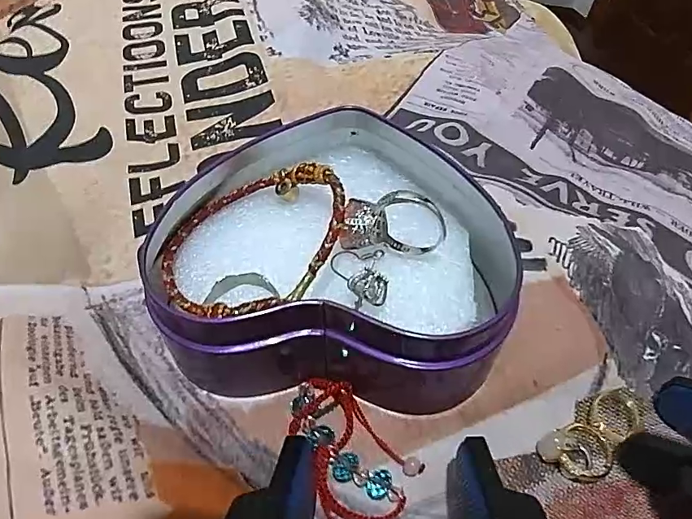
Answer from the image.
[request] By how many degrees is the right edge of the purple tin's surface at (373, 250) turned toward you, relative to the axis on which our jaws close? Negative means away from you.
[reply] -2
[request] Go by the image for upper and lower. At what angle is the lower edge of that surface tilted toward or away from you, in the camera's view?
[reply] Toward by 43 degrees.
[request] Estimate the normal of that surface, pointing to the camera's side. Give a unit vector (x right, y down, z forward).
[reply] x=-0.02, y=-0.67, z=-0.74
